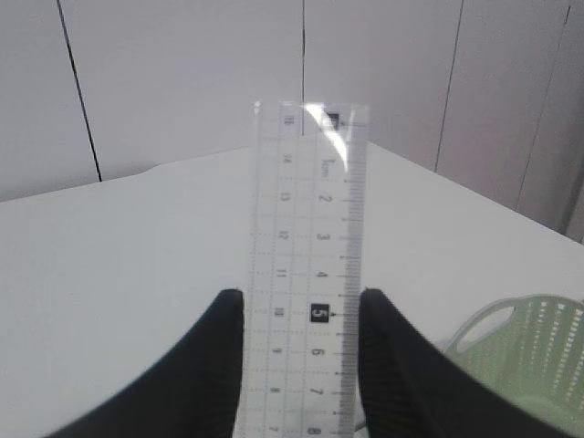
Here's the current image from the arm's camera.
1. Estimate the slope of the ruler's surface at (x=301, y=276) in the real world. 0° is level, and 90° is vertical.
66°
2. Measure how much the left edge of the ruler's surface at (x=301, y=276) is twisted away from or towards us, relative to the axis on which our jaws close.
1° away from us
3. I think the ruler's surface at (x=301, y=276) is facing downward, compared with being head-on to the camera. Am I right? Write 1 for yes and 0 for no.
1
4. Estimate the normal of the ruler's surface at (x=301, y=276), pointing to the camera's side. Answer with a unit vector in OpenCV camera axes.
[-0.02, 0.11, -0.99]
